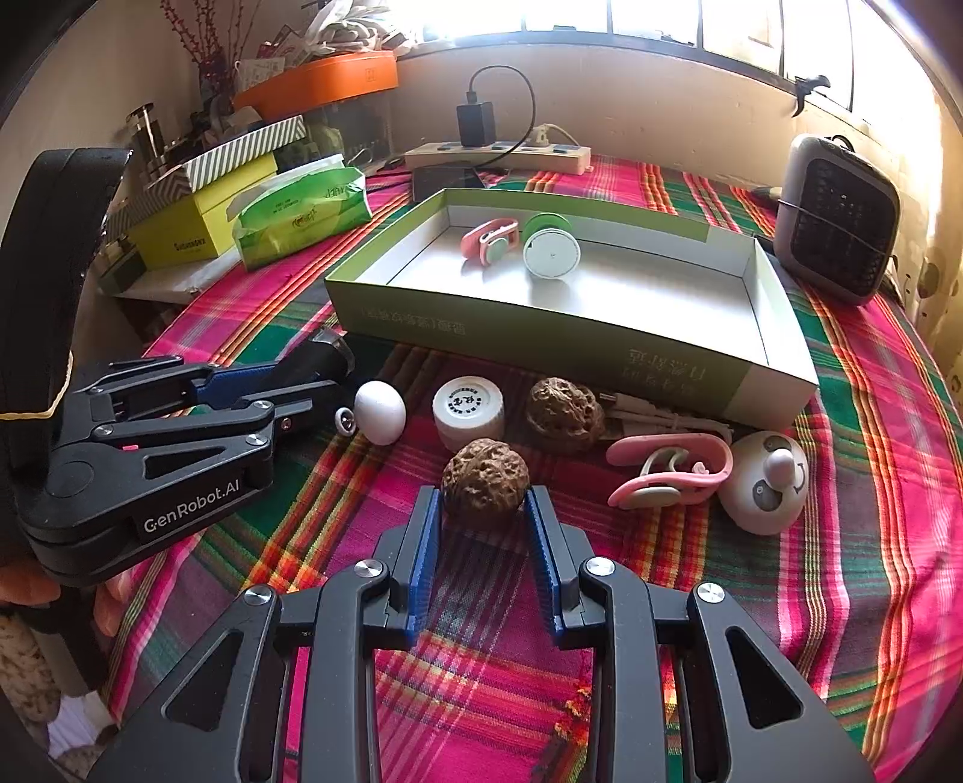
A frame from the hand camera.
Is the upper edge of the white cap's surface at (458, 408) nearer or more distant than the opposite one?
More distant
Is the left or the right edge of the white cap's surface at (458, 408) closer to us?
Right
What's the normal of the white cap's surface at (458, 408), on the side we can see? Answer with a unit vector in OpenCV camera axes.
[-0.08, -0.67, -0.74]
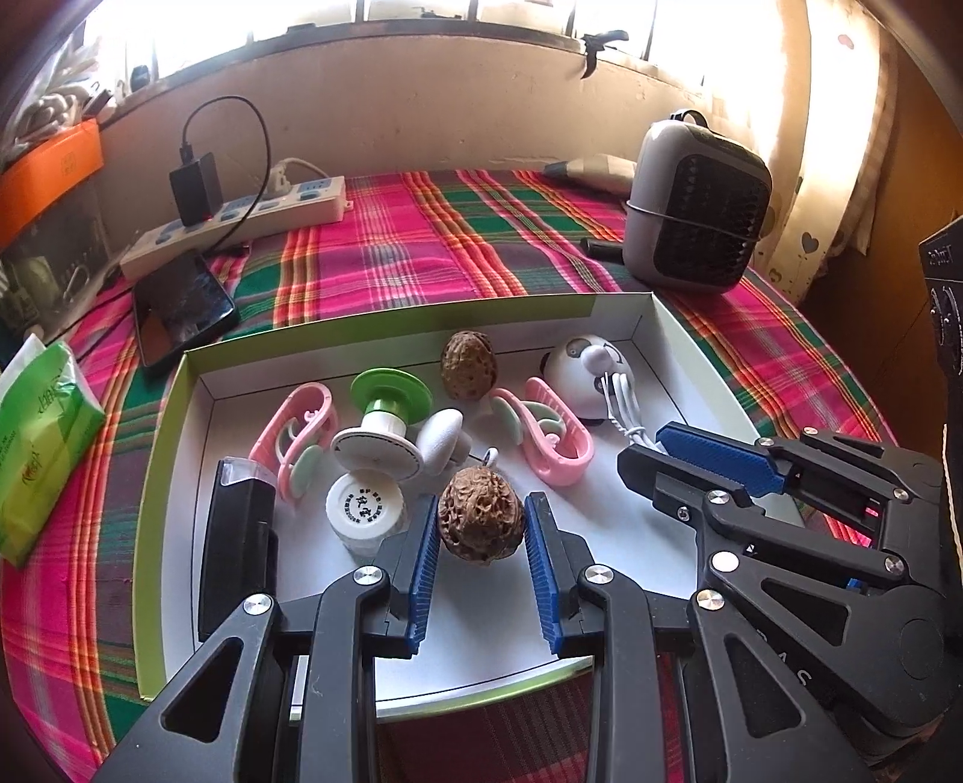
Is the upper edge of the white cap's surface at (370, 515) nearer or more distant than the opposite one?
More distant
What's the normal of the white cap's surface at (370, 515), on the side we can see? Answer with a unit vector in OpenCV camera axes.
[0.08, -0.64, -0.76]
